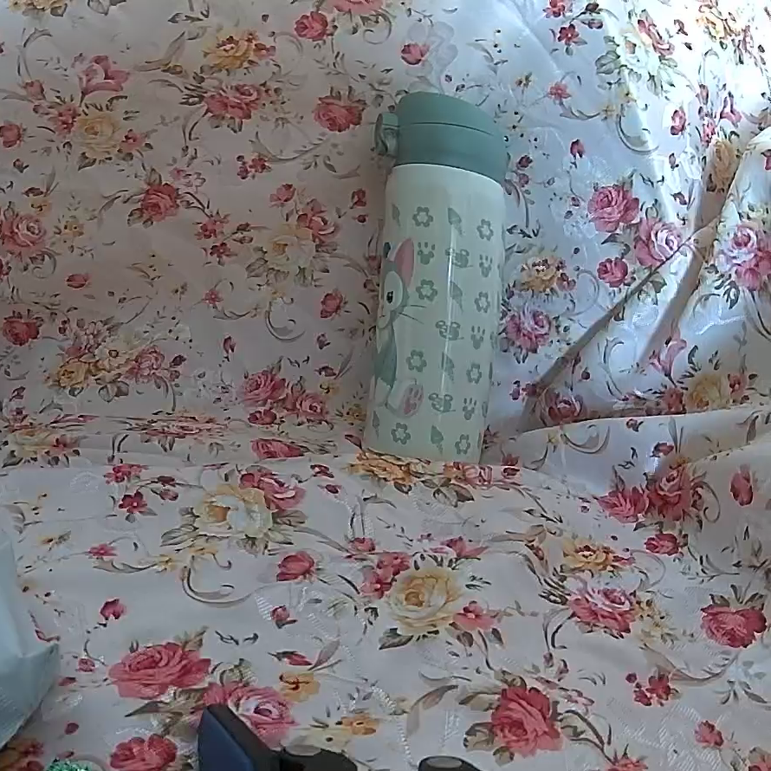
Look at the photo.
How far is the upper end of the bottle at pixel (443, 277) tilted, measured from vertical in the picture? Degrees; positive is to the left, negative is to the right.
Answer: -3
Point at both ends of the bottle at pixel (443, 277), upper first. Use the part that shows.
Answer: (445, 93) and (422, 462)
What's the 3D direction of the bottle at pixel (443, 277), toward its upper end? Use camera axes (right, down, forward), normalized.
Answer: x=0.14, y=-0.99, z=-0.08
